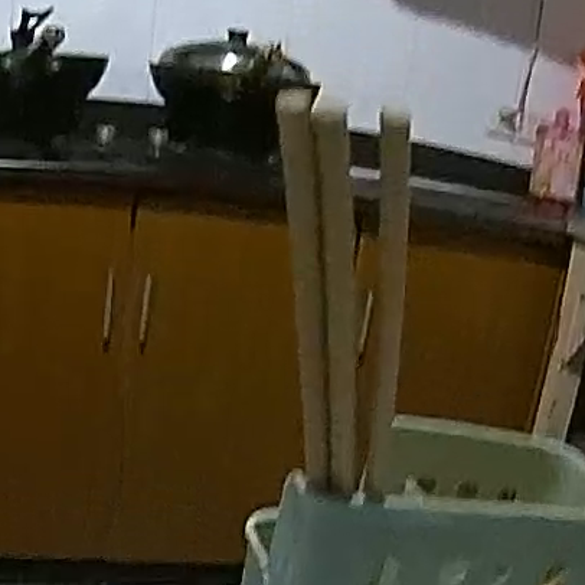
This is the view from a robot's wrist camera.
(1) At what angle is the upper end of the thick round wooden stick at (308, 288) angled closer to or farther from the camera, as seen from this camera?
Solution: 39 degrees closer
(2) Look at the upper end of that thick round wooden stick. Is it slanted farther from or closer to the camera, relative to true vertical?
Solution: closer
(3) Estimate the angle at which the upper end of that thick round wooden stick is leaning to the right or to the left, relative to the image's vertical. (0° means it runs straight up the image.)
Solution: 4 degrees left
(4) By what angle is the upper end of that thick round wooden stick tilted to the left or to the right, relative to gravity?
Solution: 11 degrees left
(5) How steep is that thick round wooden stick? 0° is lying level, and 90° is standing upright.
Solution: 61 degrees
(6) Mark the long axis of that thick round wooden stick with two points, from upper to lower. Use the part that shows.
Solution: (291, 89) and (316, 489)
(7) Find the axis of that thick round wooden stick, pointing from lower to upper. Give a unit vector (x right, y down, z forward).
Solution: [-0.05, -0.80, -0.60]
